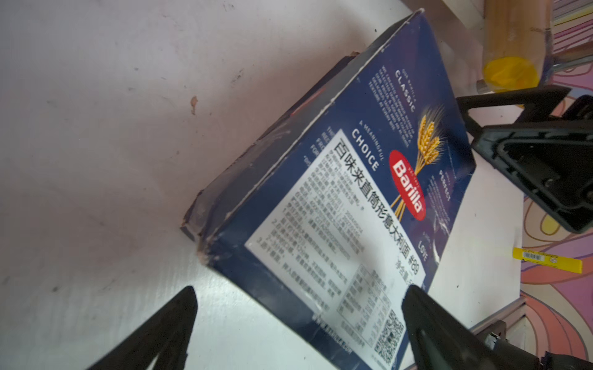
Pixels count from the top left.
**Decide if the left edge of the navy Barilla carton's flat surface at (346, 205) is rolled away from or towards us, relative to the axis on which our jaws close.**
towards

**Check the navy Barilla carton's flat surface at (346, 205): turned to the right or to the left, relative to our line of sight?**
right

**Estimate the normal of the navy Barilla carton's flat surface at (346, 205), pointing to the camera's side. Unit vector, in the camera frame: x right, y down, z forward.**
(0.53, -0.02, -0.84)

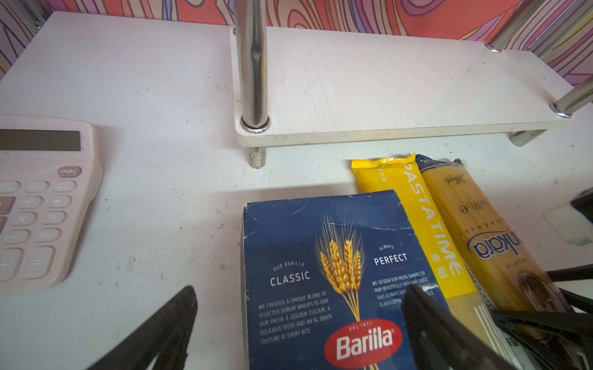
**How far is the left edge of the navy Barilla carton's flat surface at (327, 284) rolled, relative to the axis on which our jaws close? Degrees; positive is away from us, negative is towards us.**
-7

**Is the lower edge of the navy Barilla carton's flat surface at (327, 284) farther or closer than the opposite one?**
closer

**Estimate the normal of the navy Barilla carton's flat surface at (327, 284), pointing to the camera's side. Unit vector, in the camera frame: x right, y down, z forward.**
(0.12, -0.54, -0.83)

